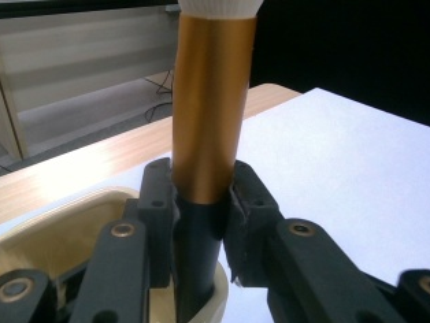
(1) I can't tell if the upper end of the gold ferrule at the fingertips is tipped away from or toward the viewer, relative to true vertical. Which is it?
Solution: away from the viewer
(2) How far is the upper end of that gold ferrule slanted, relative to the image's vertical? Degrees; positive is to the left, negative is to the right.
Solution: -7
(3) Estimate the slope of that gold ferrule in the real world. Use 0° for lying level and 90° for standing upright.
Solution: 78 degrees
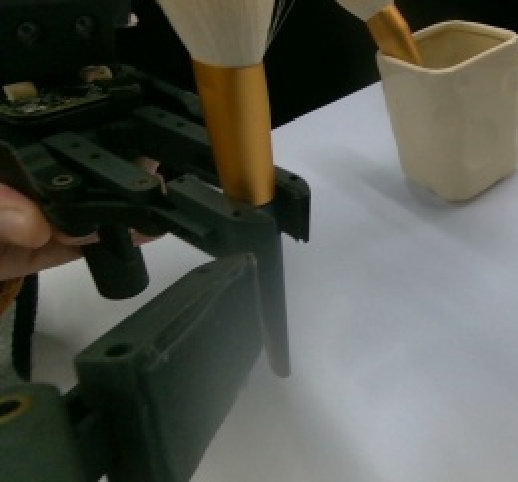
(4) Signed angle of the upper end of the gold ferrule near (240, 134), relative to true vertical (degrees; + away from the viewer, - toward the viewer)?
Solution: -7
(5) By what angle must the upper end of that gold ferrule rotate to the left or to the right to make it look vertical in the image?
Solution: turn it 12 degrees to the right
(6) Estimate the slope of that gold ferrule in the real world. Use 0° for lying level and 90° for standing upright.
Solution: 76 degrees
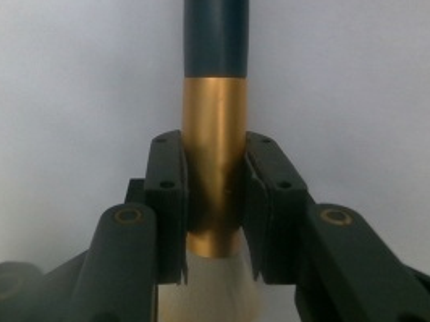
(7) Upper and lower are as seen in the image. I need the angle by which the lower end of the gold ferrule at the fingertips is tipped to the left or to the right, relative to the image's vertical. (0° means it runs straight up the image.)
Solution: 0 degrees
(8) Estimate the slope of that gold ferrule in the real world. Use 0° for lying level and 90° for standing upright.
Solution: 3 degrees
